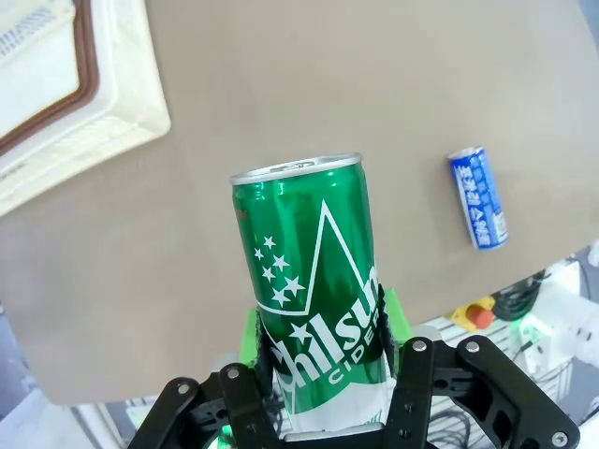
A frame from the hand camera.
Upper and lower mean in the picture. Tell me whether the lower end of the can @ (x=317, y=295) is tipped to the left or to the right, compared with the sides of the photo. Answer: Right
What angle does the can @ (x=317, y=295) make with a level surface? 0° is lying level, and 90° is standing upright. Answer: 6 degrees
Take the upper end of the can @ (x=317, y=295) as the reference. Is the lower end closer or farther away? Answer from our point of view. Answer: Farther away
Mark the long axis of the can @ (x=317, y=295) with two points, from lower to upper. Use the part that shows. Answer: (x=337, y=430) and (x=296, y=161)
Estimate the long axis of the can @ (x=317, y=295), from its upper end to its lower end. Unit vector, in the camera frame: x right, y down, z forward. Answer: (0.15, 0.96, 0.22)
